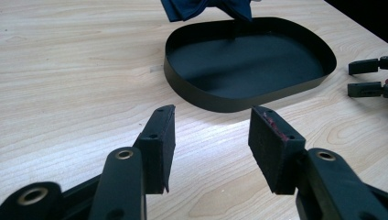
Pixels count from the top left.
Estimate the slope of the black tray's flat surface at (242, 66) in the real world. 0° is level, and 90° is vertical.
1 degree.

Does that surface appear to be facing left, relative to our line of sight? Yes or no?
No.

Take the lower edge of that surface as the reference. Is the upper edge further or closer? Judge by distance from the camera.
Further.

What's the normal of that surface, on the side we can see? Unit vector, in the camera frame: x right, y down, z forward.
(0.20, -0.57, -0.80)

